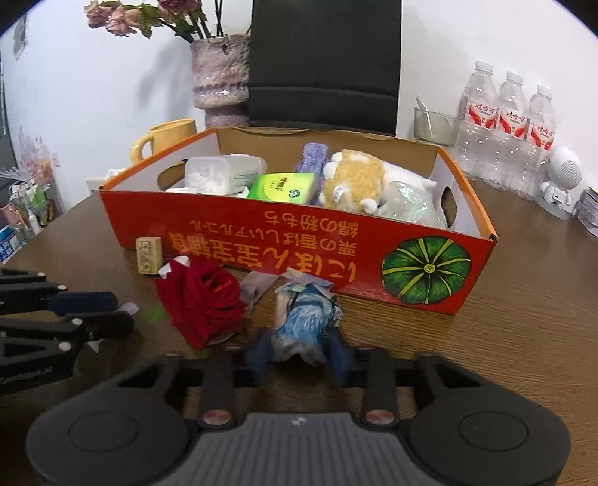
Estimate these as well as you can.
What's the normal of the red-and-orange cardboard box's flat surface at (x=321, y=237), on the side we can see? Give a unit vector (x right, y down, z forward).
[-0.28, 0.58, -0.76]
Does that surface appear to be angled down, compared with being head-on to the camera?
Yes
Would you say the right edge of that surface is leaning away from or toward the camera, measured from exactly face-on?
Toward
